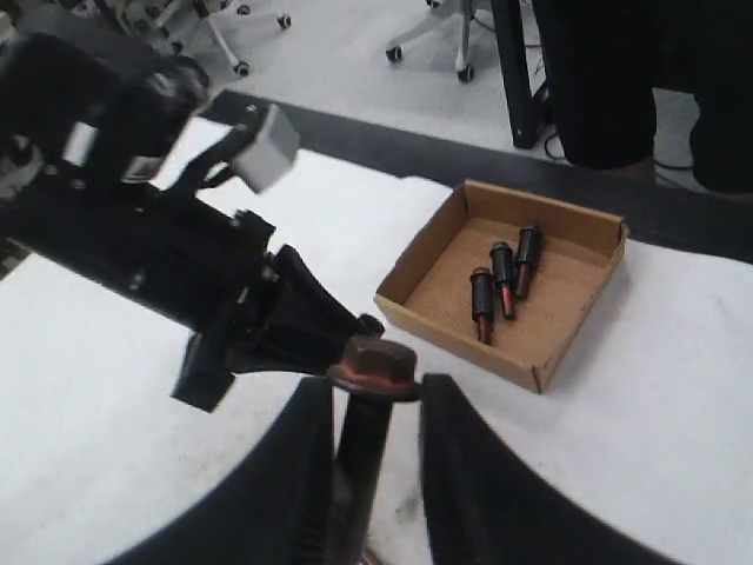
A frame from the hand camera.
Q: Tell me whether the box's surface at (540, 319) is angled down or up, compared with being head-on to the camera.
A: Up
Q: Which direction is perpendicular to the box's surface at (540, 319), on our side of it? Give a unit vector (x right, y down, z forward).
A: x=-0.31, y=-0.59, z=-0.75
